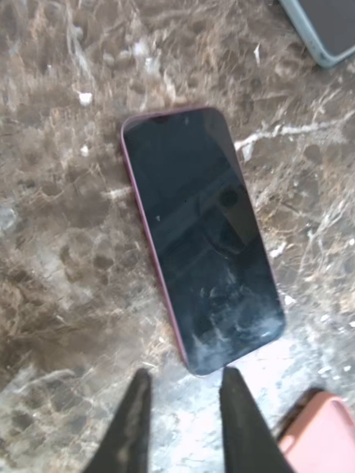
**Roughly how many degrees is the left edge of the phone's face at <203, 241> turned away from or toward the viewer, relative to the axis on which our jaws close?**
17 degrees toward the viewer

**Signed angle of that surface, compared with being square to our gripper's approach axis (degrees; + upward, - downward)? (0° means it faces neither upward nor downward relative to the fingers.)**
35

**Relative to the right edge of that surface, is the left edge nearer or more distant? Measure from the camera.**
nearer

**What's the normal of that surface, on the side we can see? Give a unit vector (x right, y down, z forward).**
x=0.27, y=-0.12, z=-0.95

